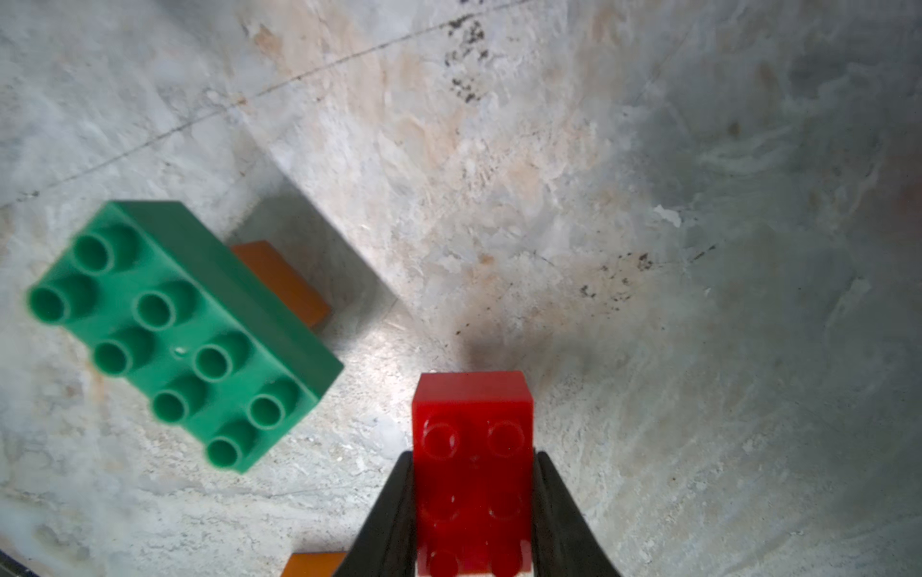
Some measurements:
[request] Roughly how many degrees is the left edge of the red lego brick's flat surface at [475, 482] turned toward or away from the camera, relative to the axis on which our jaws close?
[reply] toward by 1 degree
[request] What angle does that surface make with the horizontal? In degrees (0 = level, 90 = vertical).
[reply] 10 degrees
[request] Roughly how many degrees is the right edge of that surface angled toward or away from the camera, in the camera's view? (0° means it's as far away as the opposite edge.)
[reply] away by 2 degrees
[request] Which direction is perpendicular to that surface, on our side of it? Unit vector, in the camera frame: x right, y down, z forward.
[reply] (-0.01, 0.06, -1.00)
